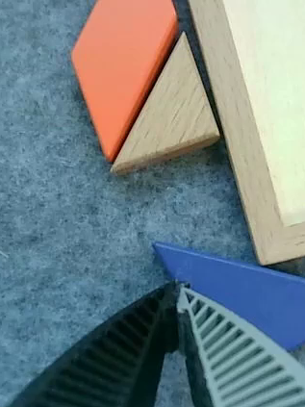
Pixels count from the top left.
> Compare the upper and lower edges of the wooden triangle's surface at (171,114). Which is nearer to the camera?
Lower
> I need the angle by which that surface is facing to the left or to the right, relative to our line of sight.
Left by 7 degrees
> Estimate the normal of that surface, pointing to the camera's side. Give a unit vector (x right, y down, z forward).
[-0.17, -0.19, -0.97]
